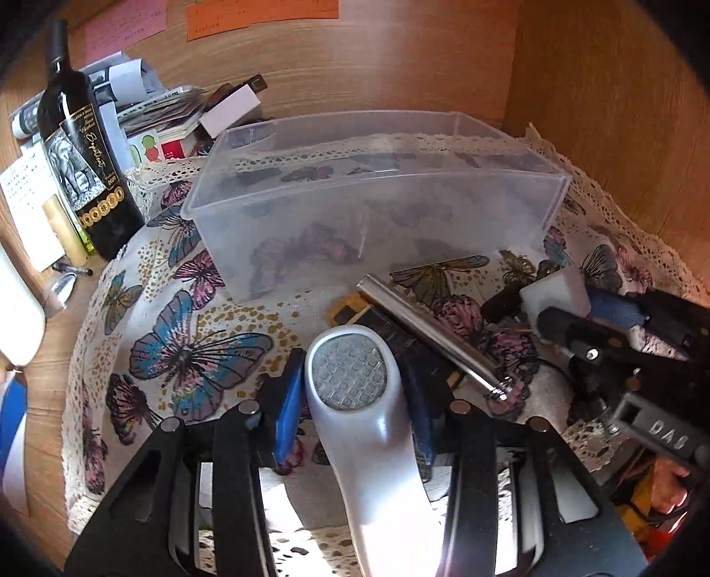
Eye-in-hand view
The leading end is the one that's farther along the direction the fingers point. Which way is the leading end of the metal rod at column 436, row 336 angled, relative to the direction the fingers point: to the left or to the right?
To the left

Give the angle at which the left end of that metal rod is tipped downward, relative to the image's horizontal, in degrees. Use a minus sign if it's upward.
-37

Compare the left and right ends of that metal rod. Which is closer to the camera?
The right end

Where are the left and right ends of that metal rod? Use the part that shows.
column 361, row 279 and column 510, row 393

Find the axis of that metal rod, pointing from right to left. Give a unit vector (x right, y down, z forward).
[-0.69, -0.54, 0.47]

